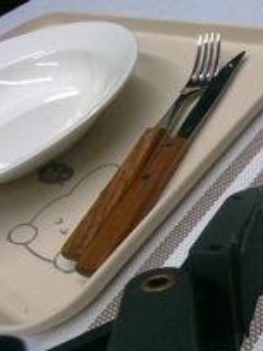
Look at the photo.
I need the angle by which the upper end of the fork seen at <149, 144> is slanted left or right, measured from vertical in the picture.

37° right

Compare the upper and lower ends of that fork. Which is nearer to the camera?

lower

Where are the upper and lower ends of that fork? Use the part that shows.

<226, 40> and <66, 257>

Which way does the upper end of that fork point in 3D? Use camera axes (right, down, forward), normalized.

[0.47, -0.71, 0.52]

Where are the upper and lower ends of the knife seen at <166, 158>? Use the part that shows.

<243, 51> and <84, 274>

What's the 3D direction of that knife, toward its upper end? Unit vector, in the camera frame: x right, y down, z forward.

[0.50, -0.72, 0.47]

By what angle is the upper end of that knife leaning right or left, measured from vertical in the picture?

35° right

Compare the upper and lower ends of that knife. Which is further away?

upper

